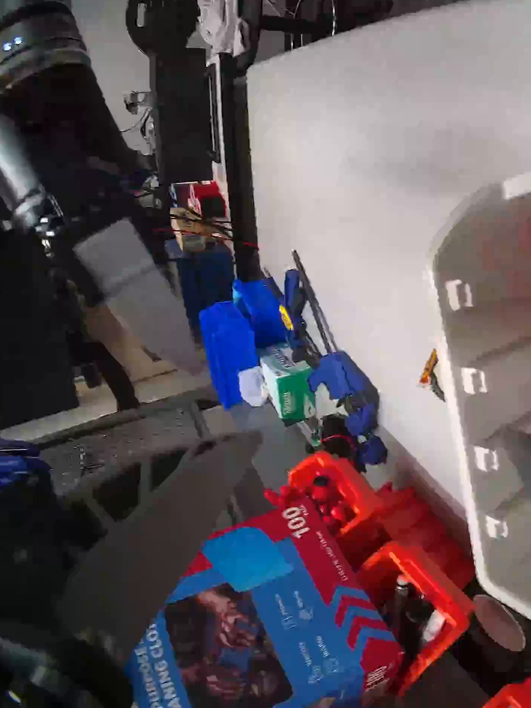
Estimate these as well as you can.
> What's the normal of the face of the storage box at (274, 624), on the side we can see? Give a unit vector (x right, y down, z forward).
[-0.04, -0.87, -0.49]
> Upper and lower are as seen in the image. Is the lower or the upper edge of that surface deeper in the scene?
the upper edge
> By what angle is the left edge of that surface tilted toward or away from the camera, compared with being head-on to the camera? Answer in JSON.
{"direction": "away", "degrees": 5}
